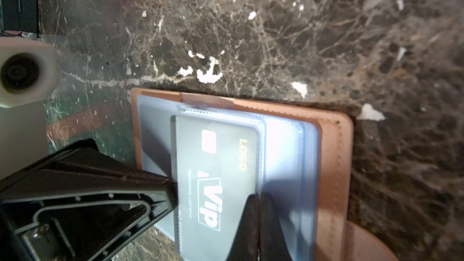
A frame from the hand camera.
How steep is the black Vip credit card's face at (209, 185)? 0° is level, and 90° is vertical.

3°

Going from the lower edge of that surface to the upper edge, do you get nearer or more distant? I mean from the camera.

nearer

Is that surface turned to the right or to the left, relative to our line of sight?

to the left

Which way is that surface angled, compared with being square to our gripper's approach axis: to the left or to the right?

to the left

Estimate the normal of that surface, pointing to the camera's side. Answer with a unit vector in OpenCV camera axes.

x=-0.60, y=0.24, z=-0.76

